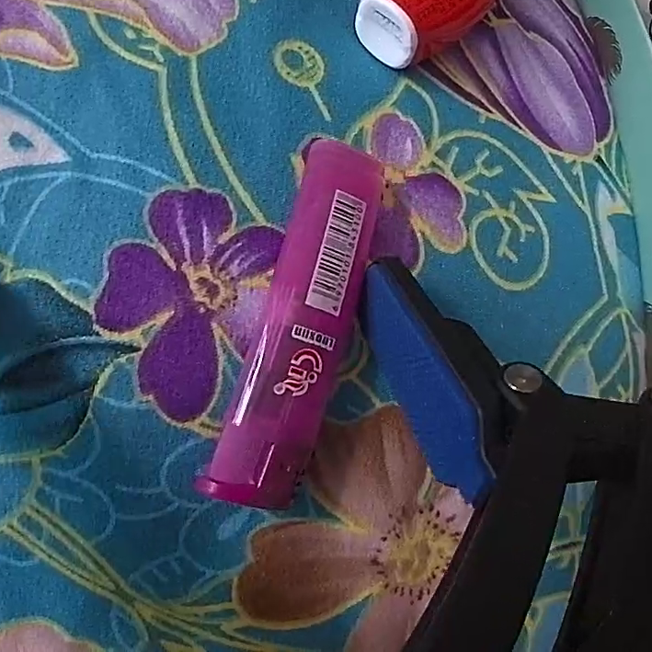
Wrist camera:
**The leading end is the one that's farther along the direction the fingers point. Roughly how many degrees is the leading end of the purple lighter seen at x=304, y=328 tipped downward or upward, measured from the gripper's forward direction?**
upward by 43°

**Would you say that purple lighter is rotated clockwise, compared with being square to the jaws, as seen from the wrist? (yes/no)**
yes

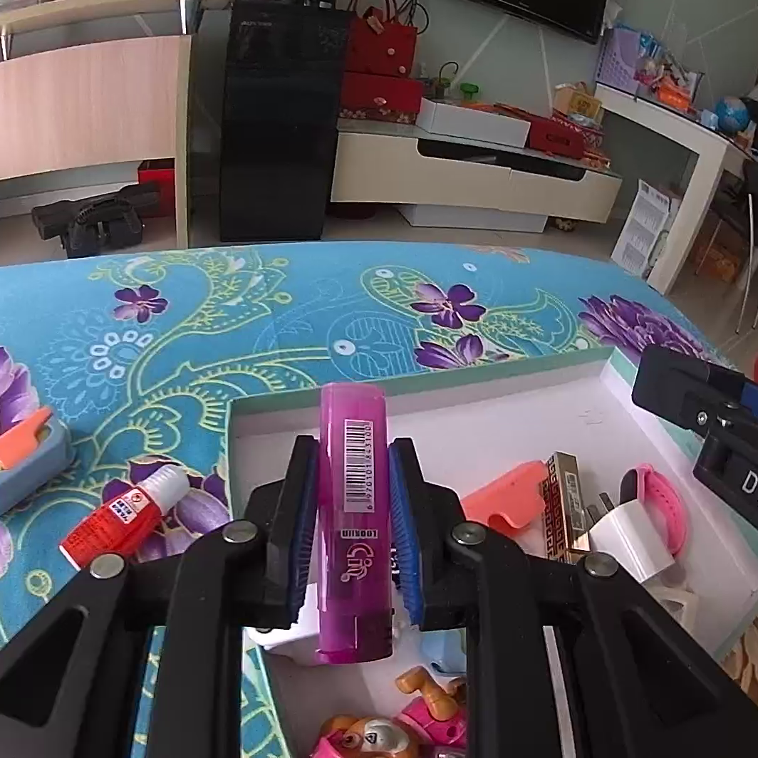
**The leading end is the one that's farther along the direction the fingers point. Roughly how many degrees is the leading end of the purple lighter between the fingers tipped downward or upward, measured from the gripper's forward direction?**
upward by 44°

